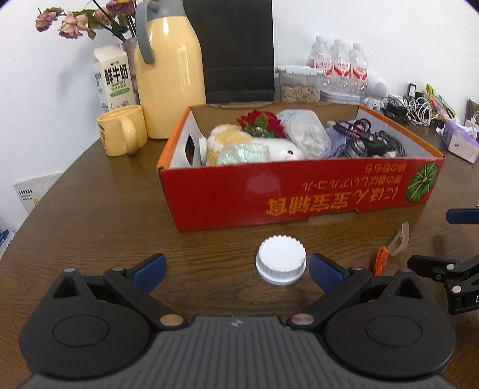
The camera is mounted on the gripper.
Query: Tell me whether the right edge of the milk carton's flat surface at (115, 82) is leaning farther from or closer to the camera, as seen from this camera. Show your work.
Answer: Normal (right, down, forward): (0.72, 0.36, -0.60)
Result: Farther
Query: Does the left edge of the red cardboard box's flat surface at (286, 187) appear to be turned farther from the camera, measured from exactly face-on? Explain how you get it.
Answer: Normal (right, down, forward): (0.10, 0.62, -0.78)
Result: No
